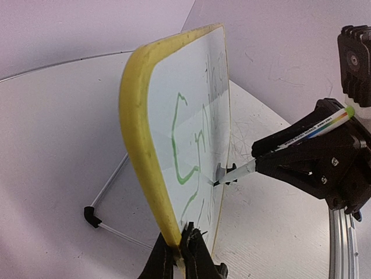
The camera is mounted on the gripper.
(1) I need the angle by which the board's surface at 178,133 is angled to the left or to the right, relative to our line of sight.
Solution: Right by 71°.
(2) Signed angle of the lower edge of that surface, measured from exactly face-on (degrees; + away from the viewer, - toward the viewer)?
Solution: 2
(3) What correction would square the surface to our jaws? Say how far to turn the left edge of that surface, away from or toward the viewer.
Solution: Turn it away from the viewer by 73°.
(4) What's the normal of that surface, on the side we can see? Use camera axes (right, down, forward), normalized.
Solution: x=0.96, y=0.02, z=-0.28
